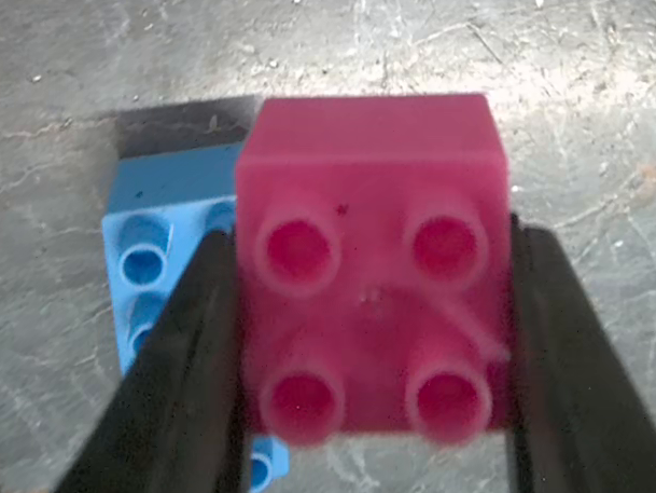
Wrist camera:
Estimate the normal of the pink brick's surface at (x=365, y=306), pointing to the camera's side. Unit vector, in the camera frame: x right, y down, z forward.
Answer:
x=-0.04, y=0.44, z=-0.90
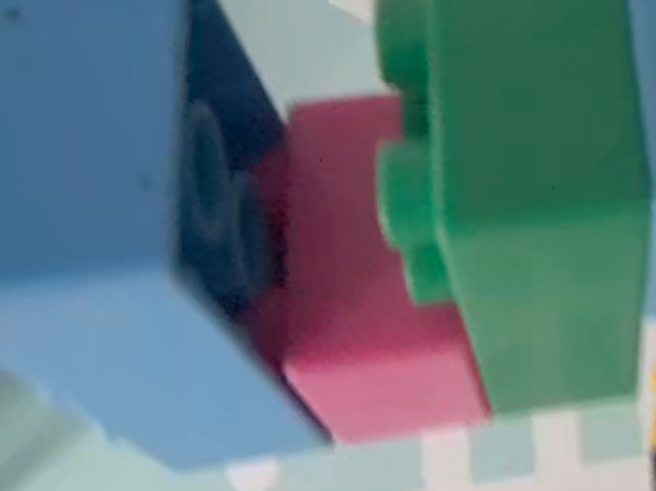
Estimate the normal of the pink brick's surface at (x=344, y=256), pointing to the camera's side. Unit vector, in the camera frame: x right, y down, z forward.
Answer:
x=-0.22, y=-0.29, z=-0.93
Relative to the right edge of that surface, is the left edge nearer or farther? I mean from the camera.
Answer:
farther
